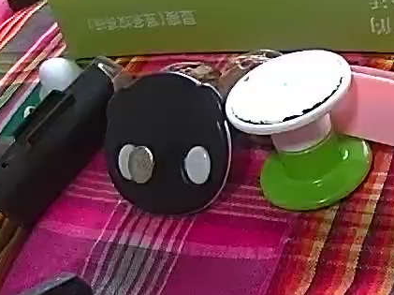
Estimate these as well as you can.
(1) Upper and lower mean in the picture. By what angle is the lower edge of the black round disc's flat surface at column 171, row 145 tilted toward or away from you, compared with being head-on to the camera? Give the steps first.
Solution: Normal (right, down, forward): [-0.54, 0.08, -0.84]
Result: 5 degrees away.
